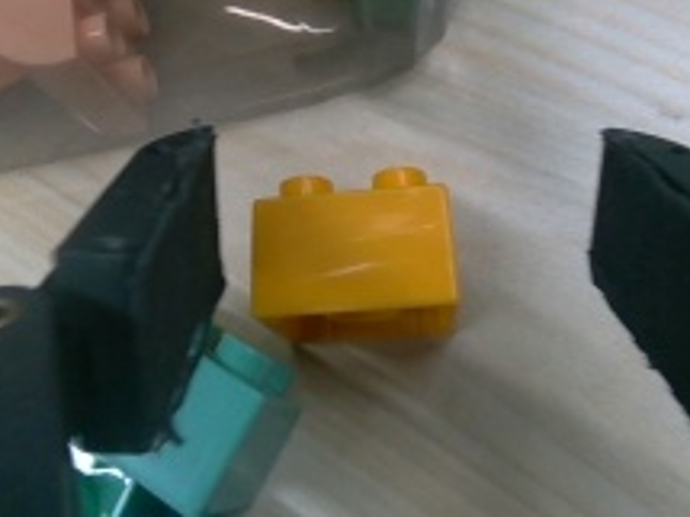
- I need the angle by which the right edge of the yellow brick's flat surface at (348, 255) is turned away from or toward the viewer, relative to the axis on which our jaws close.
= 9° toward
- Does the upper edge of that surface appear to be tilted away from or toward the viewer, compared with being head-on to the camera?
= away
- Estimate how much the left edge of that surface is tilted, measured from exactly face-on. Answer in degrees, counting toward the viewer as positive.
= -9
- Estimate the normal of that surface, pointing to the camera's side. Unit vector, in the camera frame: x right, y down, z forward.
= [-0.15, -0.20, -0.97]
